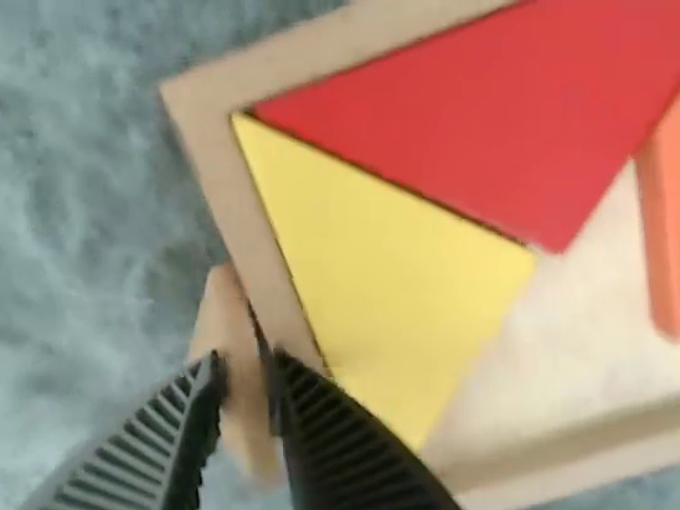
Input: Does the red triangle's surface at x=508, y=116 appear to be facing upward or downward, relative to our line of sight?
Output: down
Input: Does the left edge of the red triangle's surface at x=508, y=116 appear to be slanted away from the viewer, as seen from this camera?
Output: no
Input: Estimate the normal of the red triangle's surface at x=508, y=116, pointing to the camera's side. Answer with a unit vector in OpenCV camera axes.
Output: [0.10, 0.35, -0.93]
